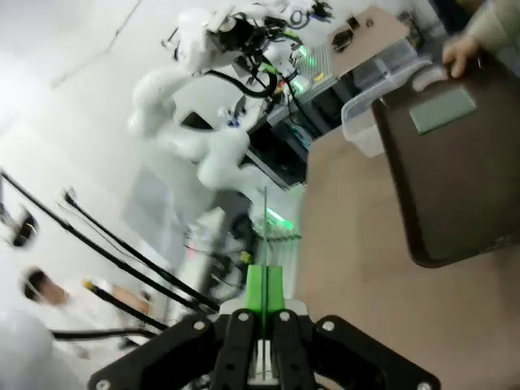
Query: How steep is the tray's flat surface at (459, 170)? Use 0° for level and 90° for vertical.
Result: 6°
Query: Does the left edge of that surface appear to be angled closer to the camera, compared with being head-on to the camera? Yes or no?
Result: no
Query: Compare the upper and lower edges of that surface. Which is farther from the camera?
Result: upper
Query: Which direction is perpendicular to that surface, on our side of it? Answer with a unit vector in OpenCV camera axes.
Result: [-0.62, -0.58, -0.53]
